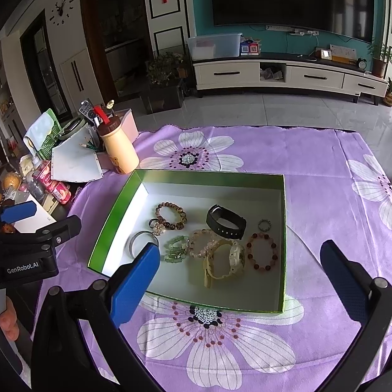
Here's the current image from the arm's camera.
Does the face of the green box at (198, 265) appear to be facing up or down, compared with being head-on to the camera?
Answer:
Up
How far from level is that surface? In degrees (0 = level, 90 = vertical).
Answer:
1 deg
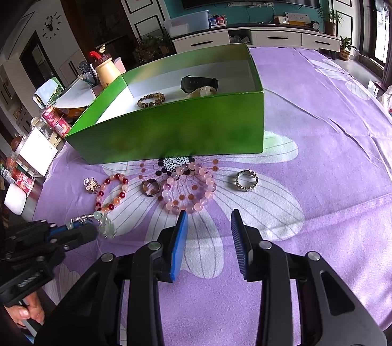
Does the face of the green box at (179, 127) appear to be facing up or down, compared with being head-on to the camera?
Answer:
Down
